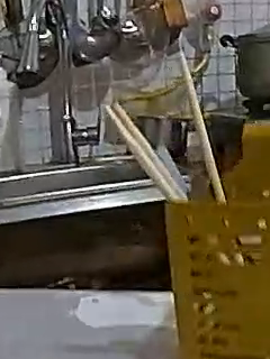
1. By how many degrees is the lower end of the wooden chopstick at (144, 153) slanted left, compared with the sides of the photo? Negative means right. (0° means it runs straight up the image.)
-35
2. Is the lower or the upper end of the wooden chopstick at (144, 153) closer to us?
The upper end.
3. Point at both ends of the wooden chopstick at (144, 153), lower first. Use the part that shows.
(180, 204) and (108, 102)
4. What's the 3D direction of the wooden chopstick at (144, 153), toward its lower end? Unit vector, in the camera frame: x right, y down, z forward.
(0.58, 0.78, 0.24)
